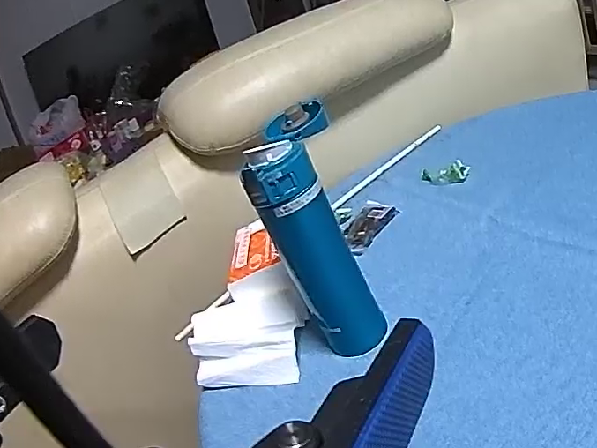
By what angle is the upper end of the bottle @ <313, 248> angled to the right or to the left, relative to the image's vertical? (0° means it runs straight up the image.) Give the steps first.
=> Ends: upper <266, 141>; lower <367, 351>
Result: to the left by 26°
